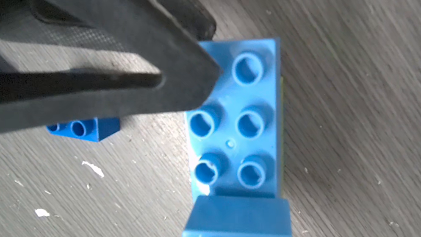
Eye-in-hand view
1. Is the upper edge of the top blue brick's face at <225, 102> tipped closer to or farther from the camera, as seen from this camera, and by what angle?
9° closer to the camera
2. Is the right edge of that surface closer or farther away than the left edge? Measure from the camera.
closer
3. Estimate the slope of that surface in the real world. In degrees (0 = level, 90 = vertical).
4°
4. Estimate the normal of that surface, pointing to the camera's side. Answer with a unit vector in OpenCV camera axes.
x=-0.29, y=0.21, z=-0.93
